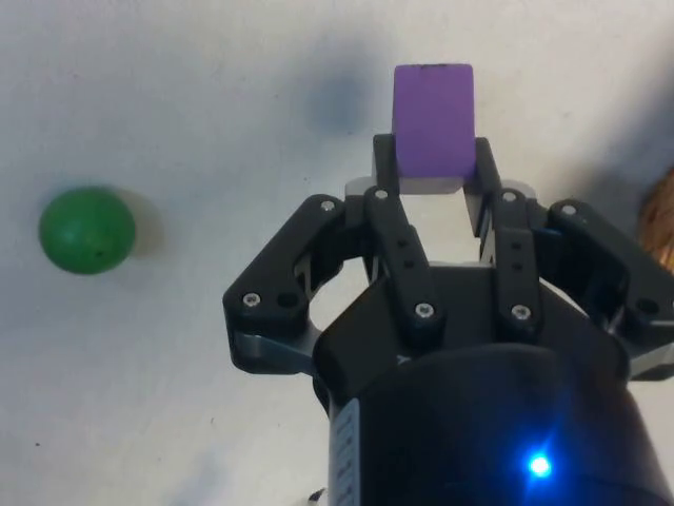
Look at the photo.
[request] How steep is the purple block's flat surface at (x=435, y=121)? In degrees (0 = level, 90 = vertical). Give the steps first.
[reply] Normal (right, down, forward): x=-0.05, y=-0.05, z=-1.00
Up: x=0.04, y=0.65, z=-0.76
Result: 43°.
